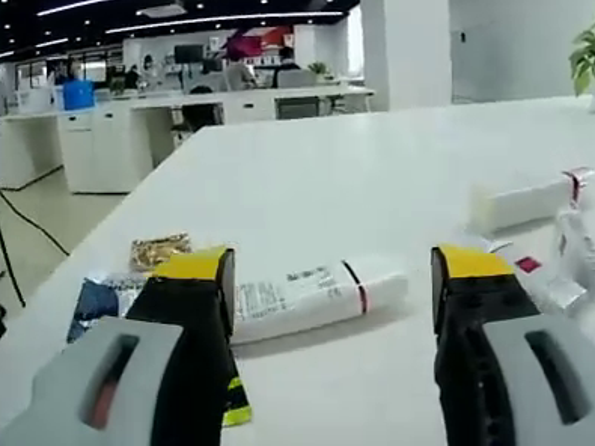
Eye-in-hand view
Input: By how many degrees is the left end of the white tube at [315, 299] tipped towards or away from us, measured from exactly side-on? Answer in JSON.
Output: {"direction": "towards", "degrees": 8}
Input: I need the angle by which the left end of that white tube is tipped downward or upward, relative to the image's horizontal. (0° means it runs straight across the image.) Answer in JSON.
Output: {"direction": "down", "degrees": 15}
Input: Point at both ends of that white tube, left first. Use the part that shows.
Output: [224, 318] and [403, 269]
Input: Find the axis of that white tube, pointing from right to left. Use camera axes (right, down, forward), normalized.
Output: (-0.96, 0.23, -0.15)
